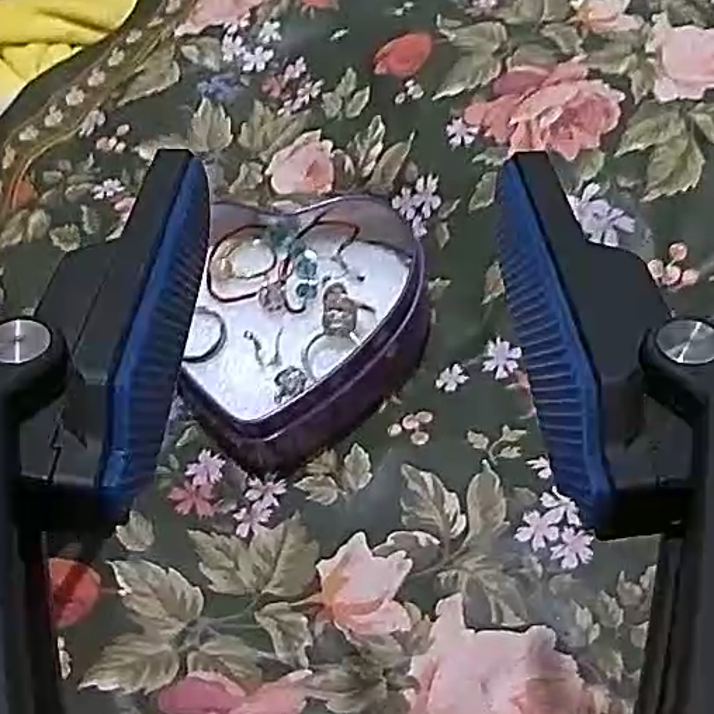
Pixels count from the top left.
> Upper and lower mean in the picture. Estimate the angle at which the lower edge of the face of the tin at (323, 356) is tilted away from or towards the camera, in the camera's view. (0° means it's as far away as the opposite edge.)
towards by 39 degrees
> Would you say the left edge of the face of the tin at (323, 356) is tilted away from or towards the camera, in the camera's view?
away
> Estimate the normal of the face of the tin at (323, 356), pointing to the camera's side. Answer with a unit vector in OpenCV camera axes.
(-0.19, -0.61, -0.77)
